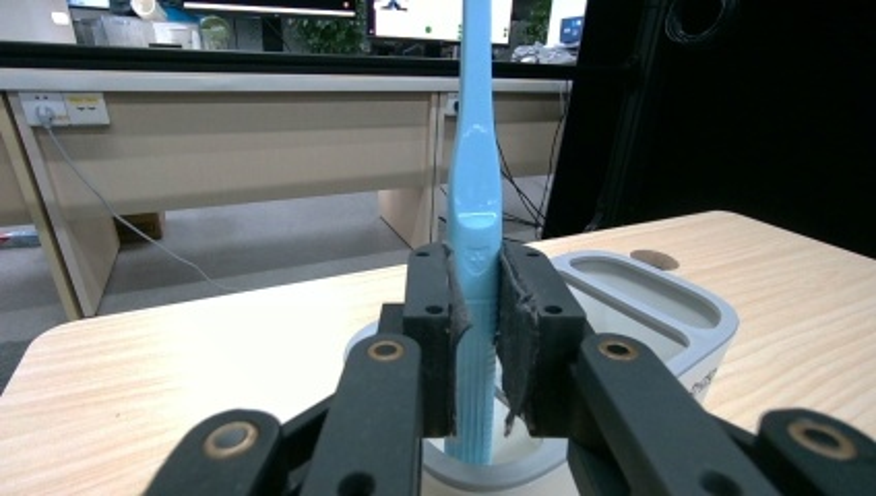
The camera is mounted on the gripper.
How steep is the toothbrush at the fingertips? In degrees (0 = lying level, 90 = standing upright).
75 degrees
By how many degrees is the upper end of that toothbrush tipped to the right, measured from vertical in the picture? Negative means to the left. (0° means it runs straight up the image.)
0
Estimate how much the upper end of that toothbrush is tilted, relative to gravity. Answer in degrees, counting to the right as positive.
-6
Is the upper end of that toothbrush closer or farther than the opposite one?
Closer
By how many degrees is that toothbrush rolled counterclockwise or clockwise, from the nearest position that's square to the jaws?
2 degrees counterclockwise
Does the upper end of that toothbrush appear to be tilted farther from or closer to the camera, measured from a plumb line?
Farther from the camera
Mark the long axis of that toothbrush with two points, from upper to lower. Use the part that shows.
<474, 0> and <478, 464>
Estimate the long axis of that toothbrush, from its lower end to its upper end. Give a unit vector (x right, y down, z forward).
[-0.02, -0.98, -0.18]
